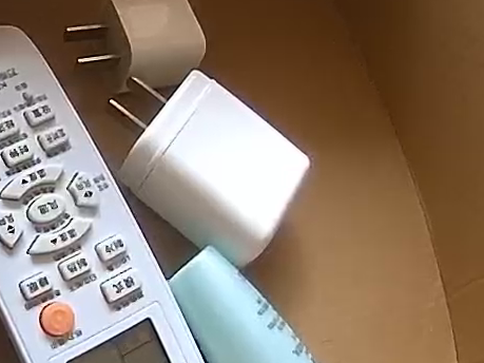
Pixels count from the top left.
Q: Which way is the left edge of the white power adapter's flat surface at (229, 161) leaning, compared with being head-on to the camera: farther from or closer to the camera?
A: closer
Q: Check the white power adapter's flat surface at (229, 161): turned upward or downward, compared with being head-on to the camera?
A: up
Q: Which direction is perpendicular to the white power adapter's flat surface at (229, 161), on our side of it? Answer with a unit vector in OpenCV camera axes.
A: (0.44, -0.41, -0.80)
